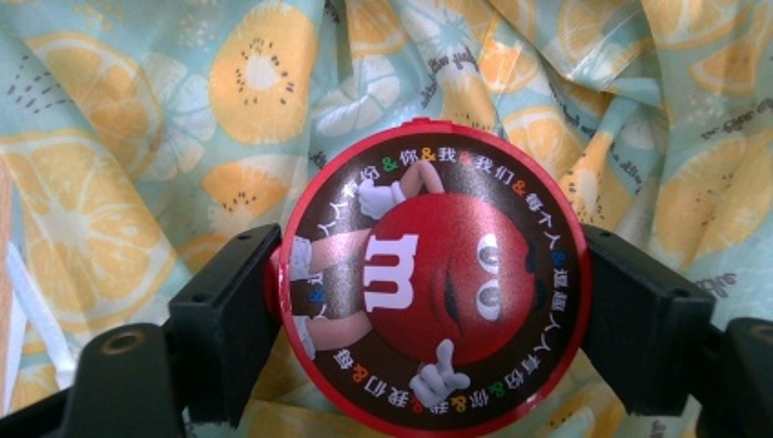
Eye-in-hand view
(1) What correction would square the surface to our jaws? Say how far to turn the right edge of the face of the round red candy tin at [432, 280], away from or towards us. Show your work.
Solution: Normal (right, down, forward): (0.03, -0.02, -1.00)
Line between the fingertips: (1.00, 0.01, 0.01)
Result: Turn it towards us by 1°
